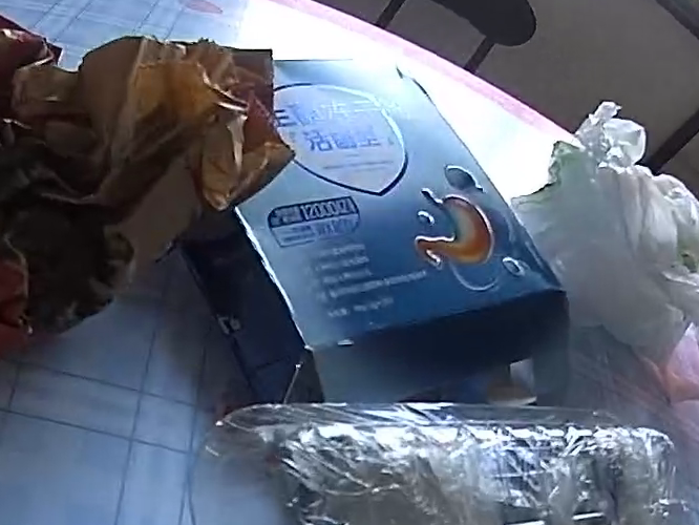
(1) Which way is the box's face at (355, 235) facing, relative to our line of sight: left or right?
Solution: right
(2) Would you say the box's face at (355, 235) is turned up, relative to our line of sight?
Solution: yes
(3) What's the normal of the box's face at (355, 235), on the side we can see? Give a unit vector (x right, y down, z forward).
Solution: x=0.34, y=-0.59, z=-0.74
